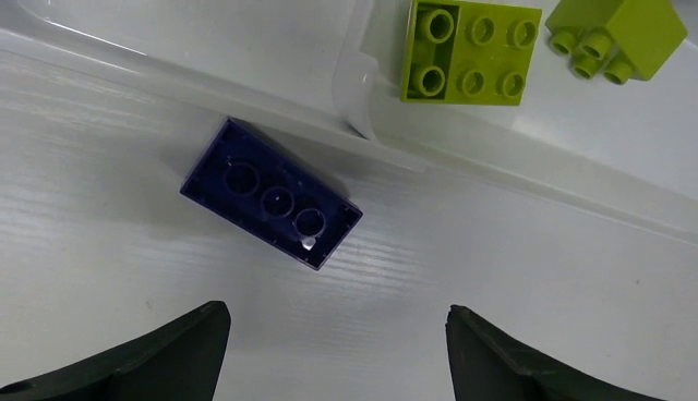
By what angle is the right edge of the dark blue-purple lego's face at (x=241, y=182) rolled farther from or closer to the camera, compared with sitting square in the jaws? farther from the camera by 19°
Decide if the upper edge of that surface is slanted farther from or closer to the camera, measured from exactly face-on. closer to the camera
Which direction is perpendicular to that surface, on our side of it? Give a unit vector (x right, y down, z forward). x=0.32, y=0.35, z=-0.88
